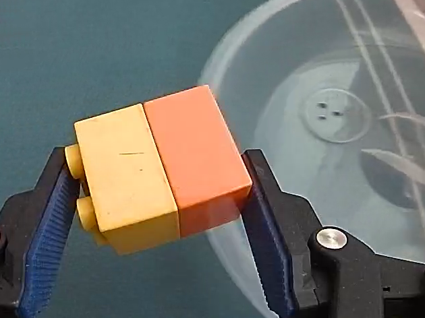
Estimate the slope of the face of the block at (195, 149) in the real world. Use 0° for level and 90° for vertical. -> 8 deg
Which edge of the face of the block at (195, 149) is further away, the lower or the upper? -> The upper edge
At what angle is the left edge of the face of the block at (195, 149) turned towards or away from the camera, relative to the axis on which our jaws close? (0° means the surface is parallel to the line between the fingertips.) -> Away from the camera by 3 deg
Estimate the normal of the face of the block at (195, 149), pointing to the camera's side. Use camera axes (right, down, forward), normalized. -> [0.06, -0.40, -0.92]
